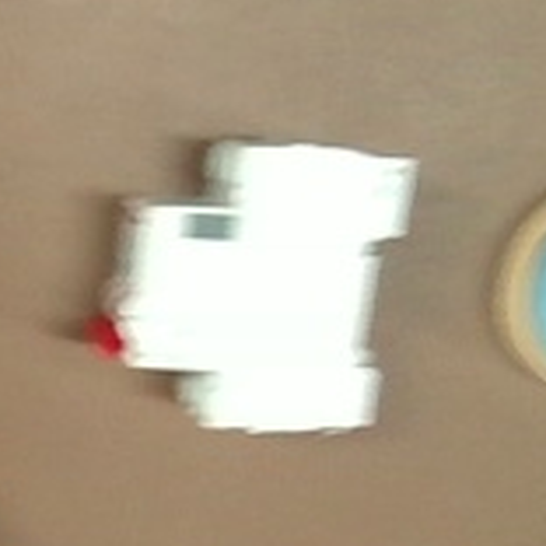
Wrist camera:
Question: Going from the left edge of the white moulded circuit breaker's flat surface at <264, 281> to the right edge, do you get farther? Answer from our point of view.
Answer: yes

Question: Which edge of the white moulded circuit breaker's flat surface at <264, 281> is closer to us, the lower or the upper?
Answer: upper

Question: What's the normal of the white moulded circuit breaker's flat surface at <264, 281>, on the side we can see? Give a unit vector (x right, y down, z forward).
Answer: [0.24, 0.15, -0.96]

